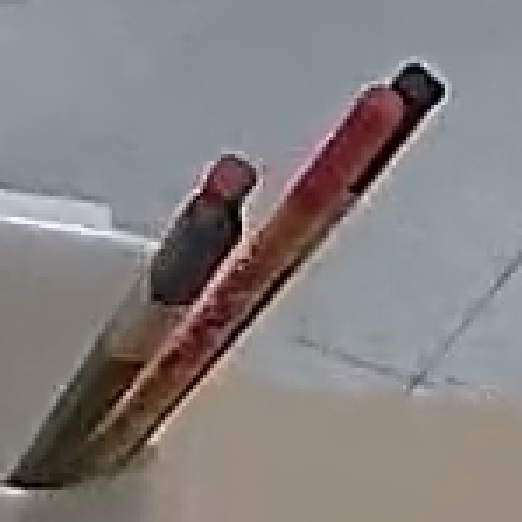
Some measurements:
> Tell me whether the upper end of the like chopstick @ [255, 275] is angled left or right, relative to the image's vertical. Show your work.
Ends: upper [423, 67]; lower [82, 477]
Result: Right.
